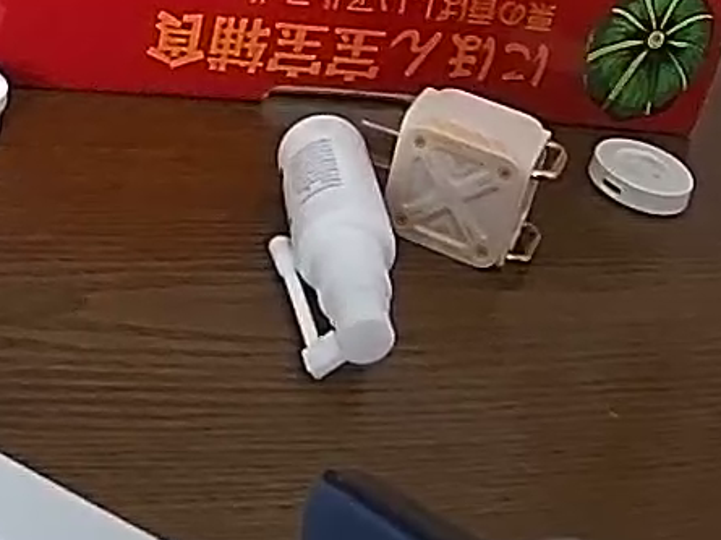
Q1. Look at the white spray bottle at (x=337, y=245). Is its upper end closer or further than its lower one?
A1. further

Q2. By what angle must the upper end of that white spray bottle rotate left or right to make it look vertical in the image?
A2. turn it 6° right

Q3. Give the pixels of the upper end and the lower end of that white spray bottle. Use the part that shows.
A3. (x=321, y=115) and (x=349, y=375)

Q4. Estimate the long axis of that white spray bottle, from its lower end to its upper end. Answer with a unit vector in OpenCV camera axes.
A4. (-0.09, -0.73, 0.68)

